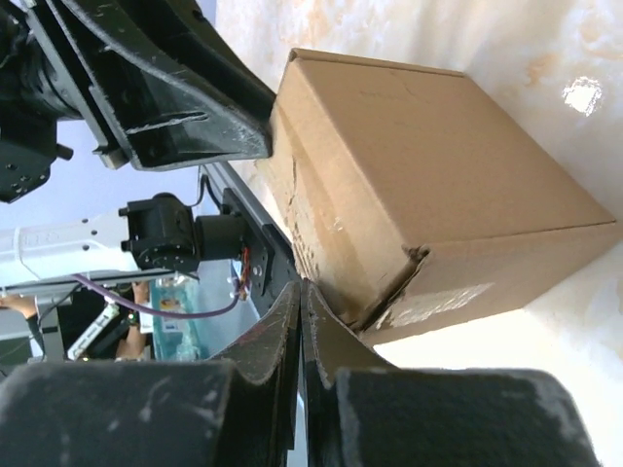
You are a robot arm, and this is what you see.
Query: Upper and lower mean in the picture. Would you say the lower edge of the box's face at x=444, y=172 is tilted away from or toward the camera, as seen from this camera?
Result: toward the camera
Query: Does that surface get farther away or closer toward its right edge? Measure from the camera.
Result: farther away
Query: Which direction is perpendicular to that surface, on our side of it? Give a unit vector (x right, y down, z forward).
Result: x=0.28, y=-0.63, z=-0.72
